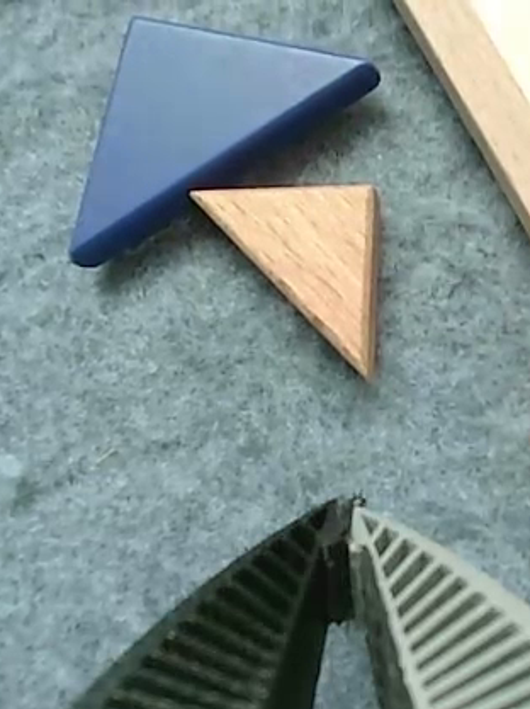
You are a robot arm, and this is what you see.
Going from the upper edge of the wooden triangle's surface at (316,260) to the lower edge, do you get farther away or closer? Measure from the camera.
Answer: closer
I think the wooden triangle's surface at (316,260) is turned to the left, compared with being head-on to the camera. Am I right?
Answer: yes
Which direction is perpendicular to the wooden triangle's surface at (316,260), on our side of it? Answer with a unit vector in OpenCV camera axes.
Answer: x=-0.29, y=-0.18, z=-0.94
